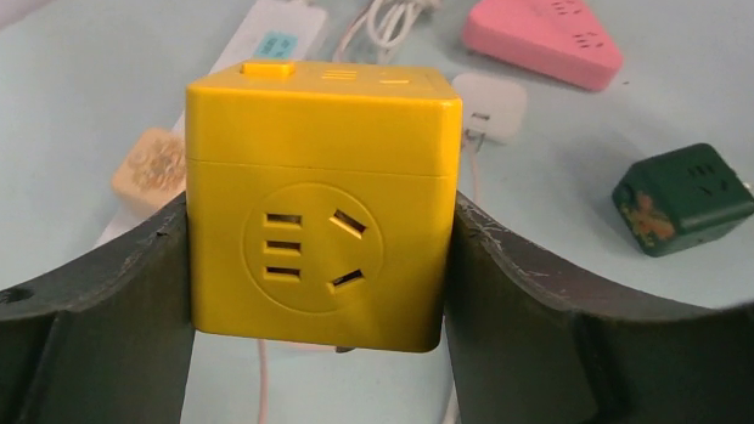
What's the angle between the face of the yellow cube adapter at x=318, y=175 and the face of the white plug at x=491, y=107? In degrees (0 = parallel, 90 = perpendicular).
40°

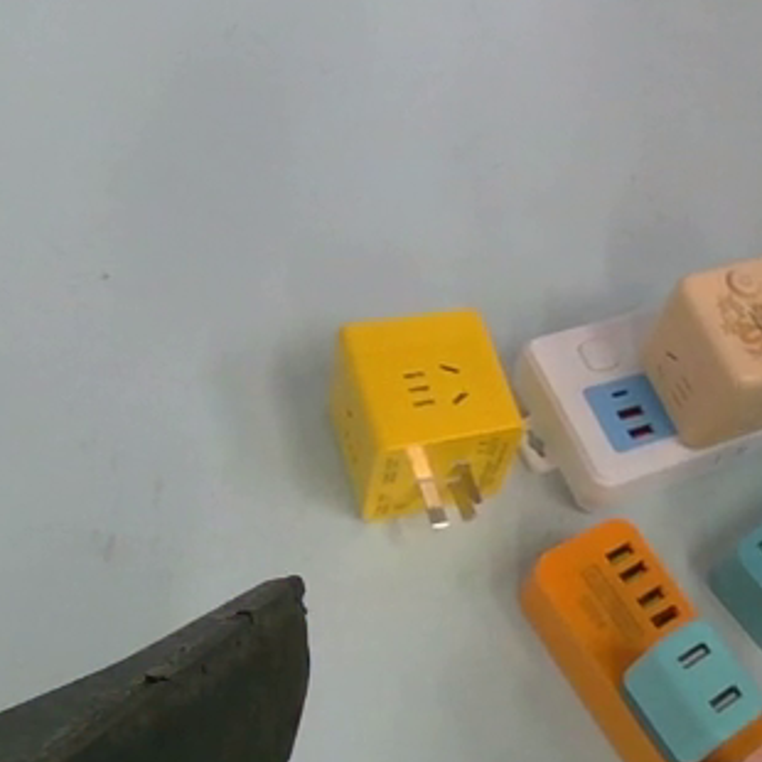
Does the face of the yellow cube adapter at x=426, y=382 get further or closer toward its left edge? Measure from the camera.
closer

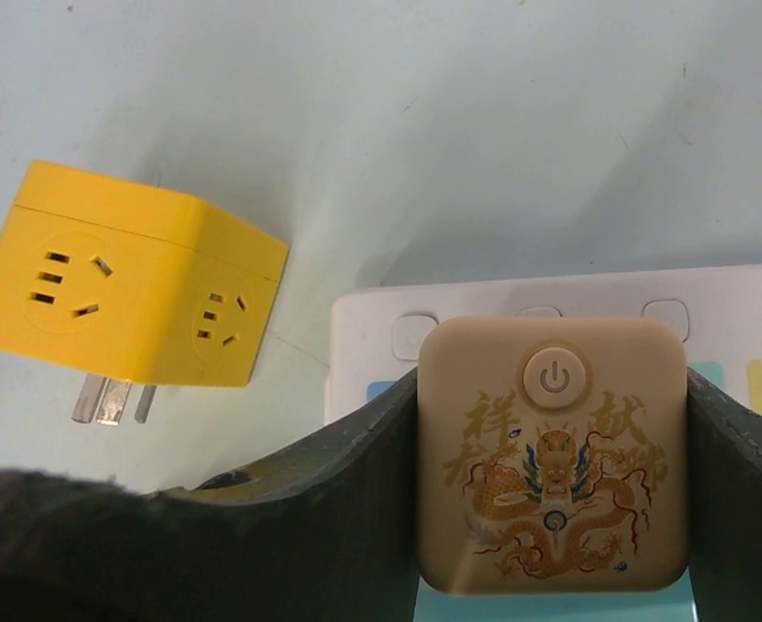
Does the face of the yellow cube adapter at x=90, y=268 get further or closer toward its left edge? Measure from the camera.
further

